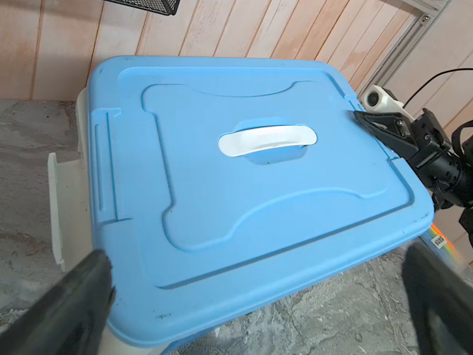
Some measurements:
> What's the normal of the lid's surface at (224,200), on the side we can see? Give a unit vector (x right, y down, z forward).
[0.28, -0.52, -0.81]
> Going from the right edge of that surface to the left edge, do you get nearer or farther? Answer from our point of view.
nearer
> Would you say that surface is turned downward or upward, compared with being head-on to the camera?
upward
